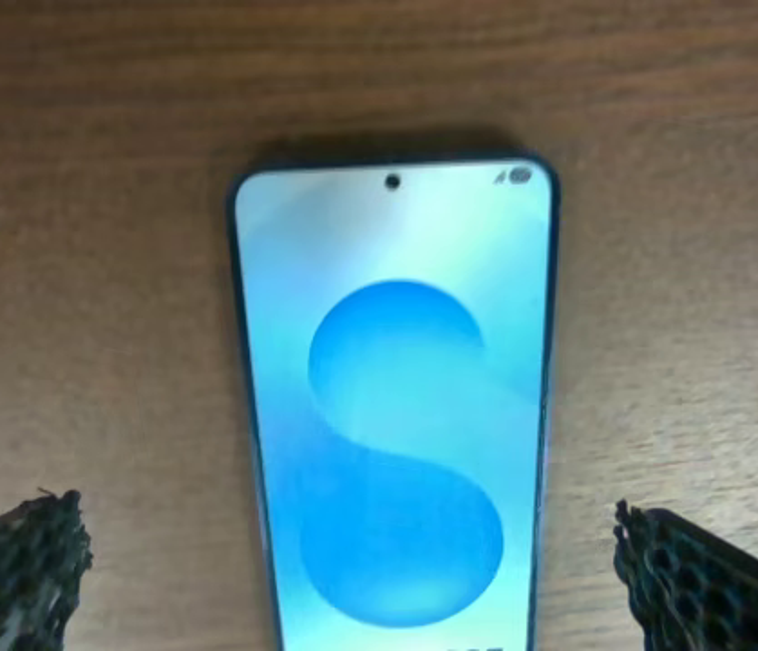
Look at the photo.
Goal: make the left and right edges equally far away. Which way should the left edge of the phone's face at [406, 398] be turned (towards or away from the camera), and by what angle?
turn it 5° away from the camera

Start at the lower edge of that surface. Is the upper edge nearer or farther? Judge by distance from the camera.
nearer

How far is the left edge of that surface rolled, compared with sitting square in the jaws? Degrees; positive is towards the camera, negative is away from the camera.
1

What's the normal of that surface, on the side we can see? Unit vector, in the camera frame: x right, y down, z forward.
[0.04, 0.30, -0.95]

